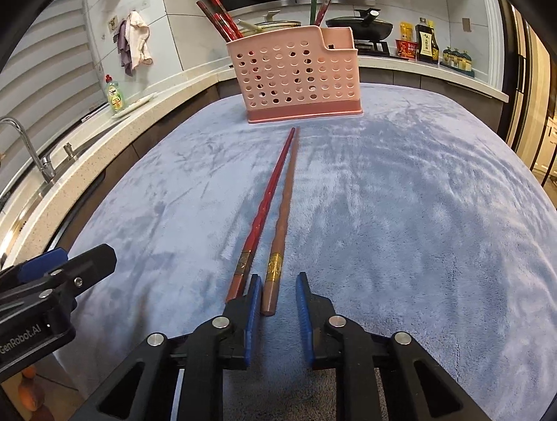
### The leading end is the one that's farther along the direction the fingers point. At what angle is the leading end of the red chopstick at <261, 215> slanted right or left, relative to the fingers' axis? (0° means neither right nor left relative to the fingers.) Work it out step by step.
Ends: upper <293, 128>; lower <231, 303>
Axis, lower to upper (right, down, forward): (0.20, -0.70, 0.69)
Fingers: (0.01, -0.18, 0.98)
Result: right by 14°

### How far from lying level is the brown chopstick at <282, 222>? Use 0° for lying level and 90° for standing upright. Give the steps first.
Ends: upper <298, 128>; lower <266, 316>
Axis, lower to upper (right, down, forward): (0.14, -0.69, 0.71)
Up: (-0.19, -0.71, -0.68)
Result: 1°

